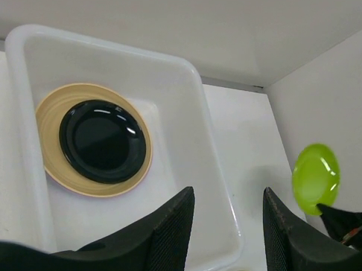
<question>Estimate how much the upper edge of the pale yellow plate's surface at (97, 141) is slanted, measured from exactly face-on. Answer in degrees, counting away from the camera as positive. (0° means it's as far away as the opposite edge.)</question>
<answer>21</answer>
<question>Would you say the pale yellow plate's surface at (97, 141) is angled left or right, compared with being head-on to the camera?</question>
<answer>Right.</answer>
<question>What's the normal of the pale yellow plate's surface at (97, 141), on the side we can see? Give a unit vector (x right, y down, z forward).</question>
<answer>x=0.59, y=-0.34, z=-0.73</answer>
